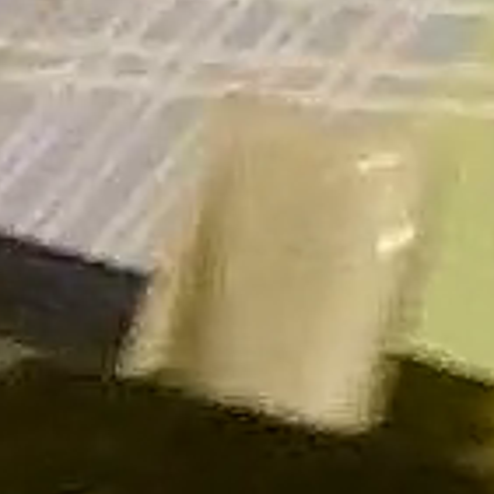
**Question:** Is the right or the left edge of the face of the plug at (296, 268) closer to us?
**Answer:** Right.

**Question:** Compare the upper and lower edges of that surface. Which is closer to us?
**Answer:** Lower.

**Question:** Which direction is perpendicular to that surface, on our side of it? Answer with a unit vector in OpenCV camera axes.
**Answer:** x=-0.28, y=-0.48, z=-0.83

